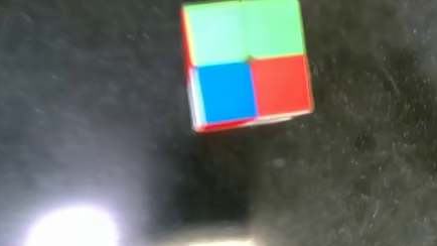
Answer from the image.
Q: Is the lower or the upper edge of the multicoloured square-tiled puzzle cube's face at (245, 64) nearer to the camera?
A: lower
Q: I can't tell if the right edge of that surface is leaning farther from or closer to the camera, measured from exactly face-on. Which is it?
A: farther
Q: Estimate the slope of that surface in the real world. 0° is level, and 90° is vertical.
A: 1°
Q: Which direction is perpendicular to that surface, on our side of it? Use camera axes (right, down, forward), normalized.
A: (0.11, -0.12, -0.99)
